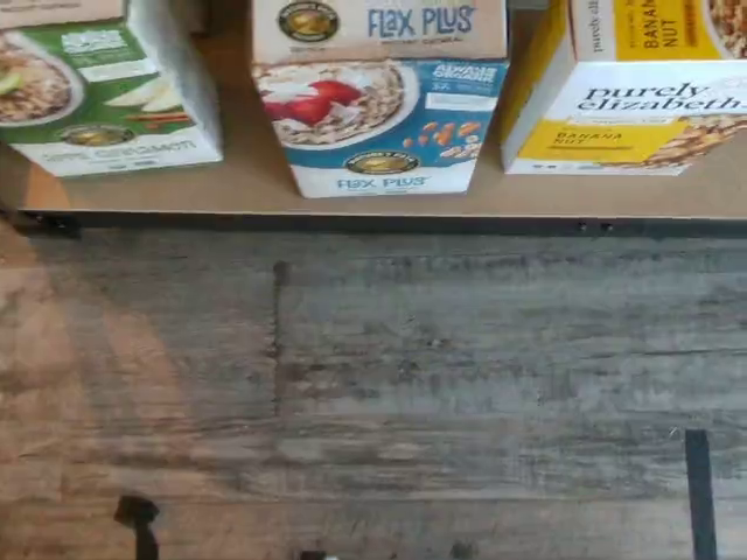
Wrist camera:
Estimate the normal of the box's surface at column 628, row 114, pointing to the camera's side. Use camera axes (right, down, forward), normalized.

(-0.01, 0.99, -0.12)

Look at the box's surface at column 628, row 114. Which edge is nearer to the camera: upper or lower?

the upper edge

